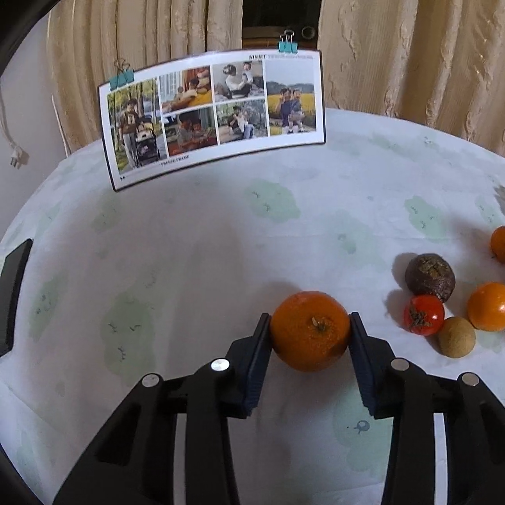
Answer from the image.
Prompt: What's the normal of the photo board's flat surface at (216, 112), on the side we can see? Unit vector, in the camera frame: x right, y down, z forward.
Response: x=0.25, y=0.46, z=-0.85

